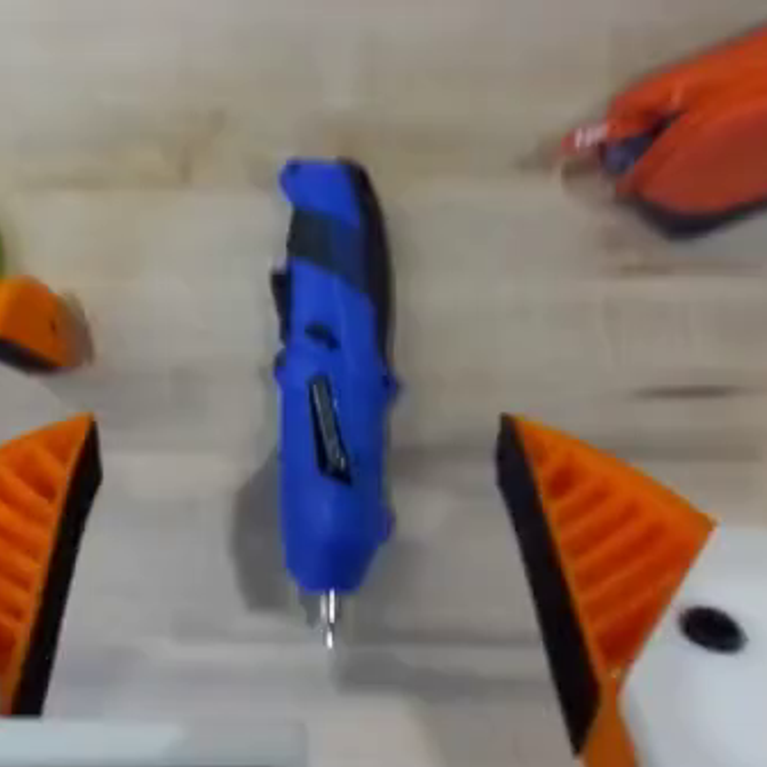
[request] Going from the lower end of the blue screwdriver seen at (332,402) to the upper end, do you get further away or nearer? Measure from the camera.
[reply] Further away
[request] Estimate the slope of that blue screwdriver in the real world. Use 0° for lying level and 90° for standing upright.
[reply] 2 deg
